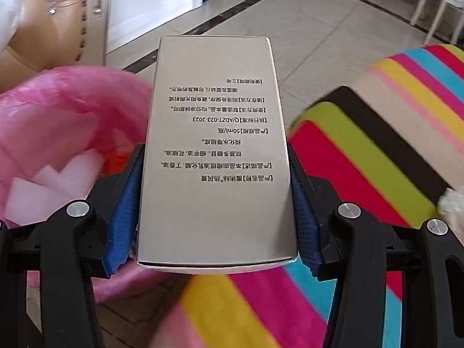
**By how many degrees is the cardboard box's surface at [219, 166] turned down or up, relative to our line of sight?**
21 deg up

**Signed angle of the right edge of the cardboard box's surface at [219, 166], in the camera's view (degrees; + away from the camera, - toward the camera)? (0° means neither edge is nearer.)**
3

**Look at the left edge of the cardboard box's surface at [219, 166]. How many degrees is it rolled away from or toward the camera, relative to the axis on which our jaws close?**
1 deg toward the camera

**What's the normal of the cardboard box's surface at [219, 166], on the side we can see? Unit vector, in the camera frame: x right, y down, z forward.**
(0.08, -0.34, -0.94)

